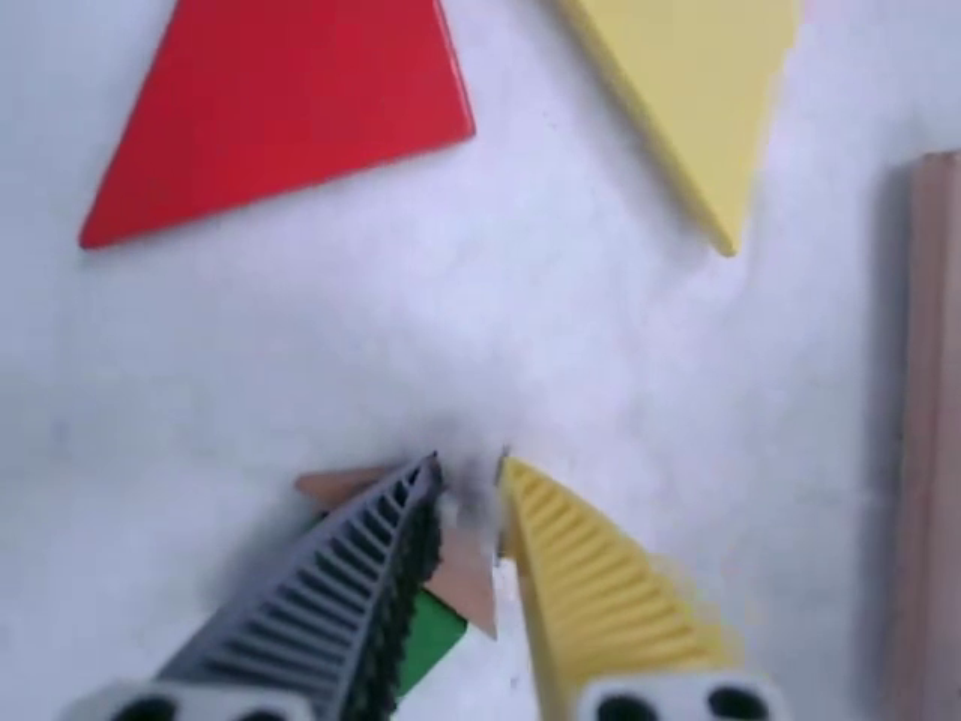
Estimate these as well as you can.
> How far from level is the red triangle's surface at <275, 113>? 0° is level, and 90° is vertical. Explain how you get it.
Normal (right, down, forward): x=-0.03, y=0.23, z=-0.97
Up: x=0.01, y=0.22, z=-0.98
Result: 3 degrees.
